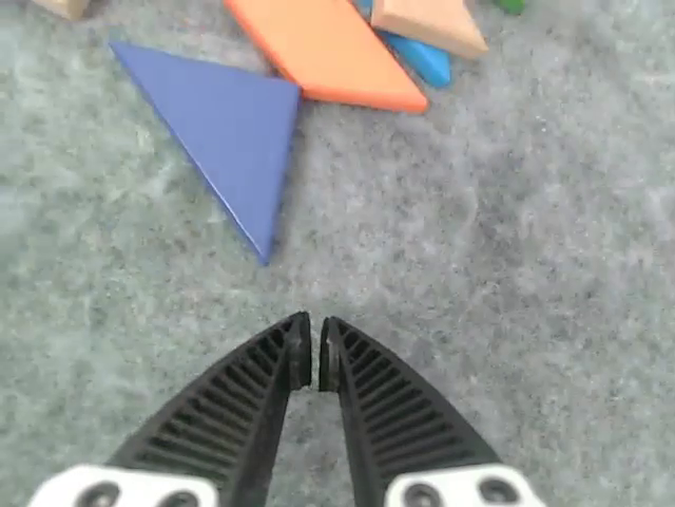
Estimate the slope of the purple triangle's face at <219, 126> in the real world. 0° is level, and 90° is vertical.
3 deg
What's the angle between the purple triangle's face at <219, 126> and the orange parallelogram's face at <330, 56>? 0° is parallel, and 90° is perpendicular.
3 deg
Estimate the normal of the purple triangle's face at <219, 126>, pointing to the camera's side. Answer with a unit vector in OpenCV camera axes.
x=0.17, y=-0.03, z=-0.99
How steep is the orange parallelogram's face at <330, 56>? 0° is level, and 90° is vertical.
5 deg
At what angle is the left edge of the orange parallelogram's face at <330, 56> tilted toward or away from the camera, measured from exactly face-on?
Toward by 7 deg
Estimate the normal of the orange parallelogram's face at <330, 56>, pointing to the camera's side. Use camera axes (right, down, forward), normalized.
x=0.12, y=-0.02, z=-0.99
